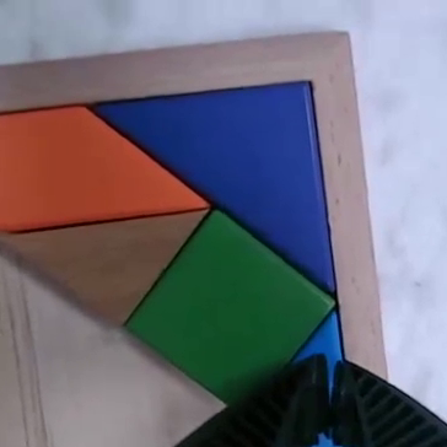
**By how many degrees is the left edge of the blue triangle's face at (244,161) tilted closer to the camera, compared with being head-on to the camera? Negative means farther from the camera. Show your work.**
Normal (right, down, forward): (-0.15, -0.03, -0.99)
Result: -7

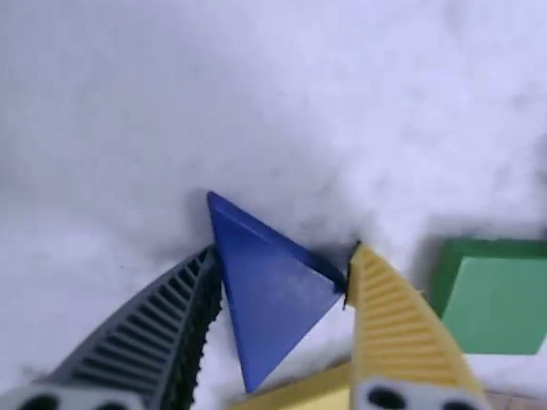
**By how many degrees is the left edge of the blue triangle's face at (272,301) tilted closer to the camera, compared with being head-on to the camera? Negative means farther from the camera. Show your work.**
Normal (right, down, forward): (0.10, 0.42, -0.90)
Result: 7

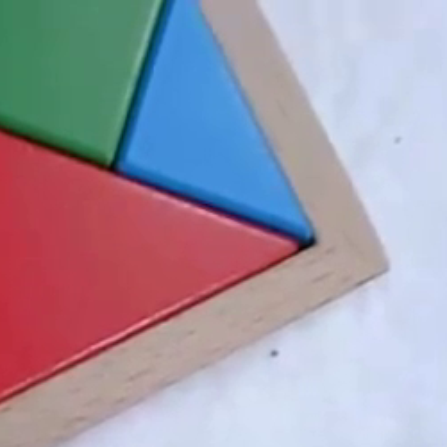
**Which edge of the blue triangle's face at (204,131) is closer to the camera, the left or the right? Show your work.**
Normal (right, down, forward): (0.37, -0.26, -0.89)
Result: Left.

